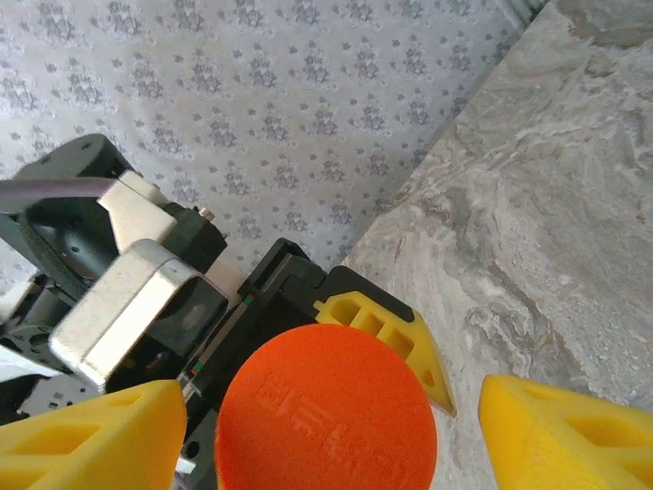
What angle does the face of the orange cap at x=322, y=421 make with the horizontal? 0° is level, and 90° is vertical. 51°
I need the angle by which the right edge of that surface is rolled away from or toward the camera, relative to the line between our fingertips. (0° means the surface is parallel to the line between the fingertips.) 1° toward
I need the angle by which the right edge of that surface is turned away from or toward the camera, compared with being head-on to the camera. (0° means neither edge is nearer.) 2° toward
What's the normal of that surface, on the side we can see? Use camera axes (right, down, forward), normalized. (-0.03, -0.48, -0.88)
